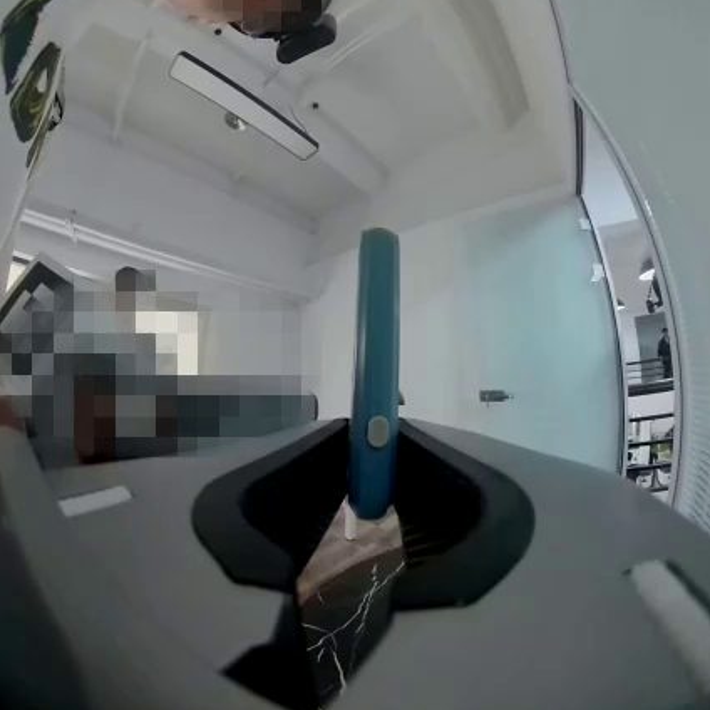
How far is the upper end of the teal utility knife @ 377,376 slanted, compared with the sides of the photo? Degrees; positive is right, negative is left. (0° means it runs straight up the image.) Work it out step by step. Ends: upper 381,228; lower 371,541
Result: 2
